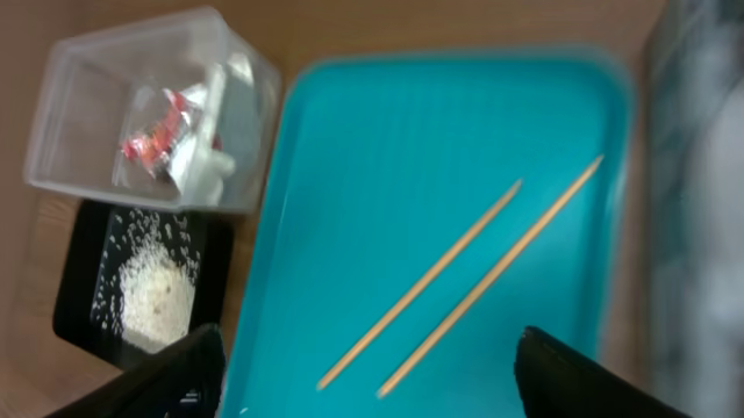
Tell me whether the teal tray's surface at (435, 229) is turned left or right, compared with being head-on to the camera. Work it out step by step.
Normal (right, down, forward): (-0.45, -0.15, -0.88)
Result: Left

